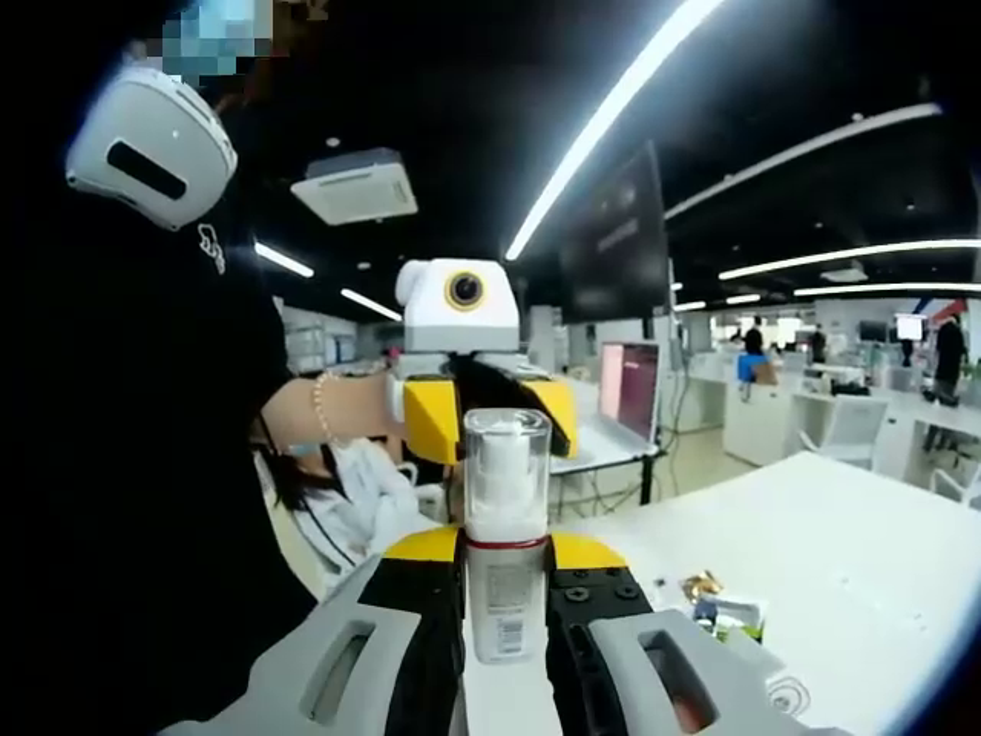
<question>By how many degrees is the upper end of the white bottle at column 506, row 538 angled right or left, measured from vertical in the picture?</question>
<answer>2 degrees right</answer>
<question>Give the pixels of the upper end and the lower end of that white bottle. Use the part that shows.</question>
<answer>column 510, row 409 and column 502, row 663</answer>
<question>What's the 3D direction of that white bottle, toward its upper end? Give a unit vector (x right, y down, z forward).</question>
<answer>x=0.03, y=-1.00, z=-0.01</answer>
